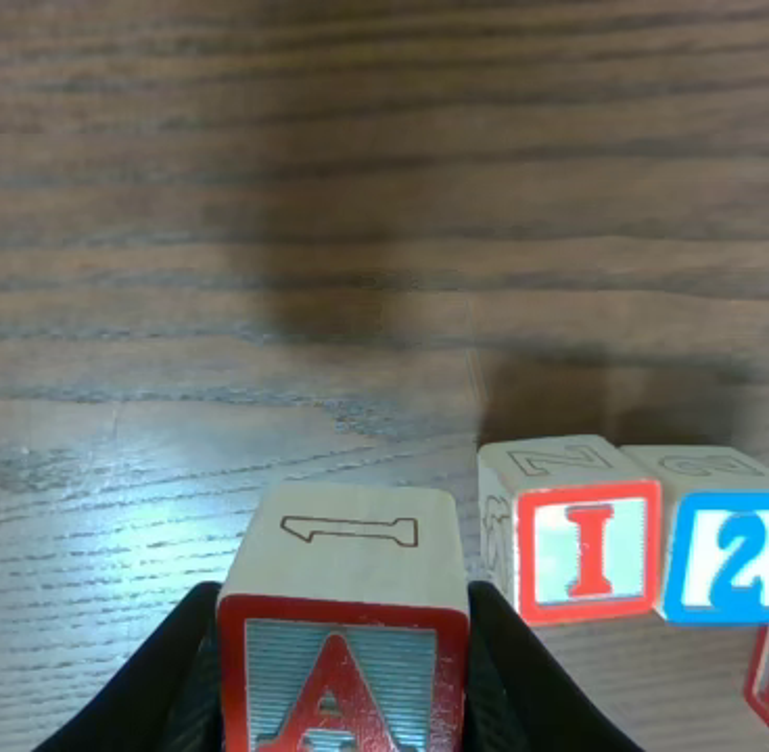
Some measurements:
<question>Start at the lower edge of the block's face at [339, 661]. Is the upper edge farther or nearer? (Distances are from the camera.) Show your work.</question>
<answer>Normal (right, down, forward): x=-0.02, y=0.26, z=-0.96
Result: Nearer</answer>
